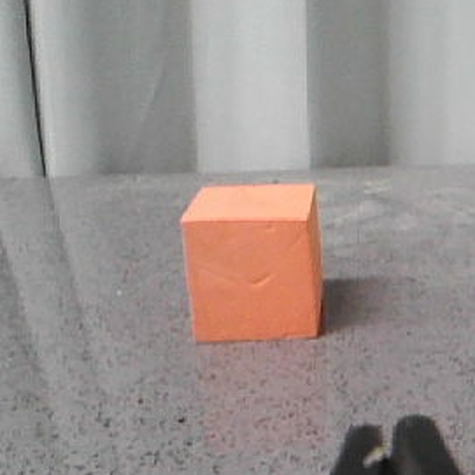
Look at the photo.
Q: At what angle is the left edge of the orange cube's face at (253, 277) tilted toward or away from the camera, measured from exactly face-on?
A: 7 deg away from the camera
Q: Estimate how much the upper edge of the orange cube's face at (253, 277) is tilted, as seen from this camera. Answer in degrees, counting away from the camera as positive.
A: -22
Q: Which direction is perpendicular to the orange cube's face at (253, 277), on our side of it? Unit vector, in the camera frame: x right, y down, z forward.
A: [-0.14, 0.32, -0.94]
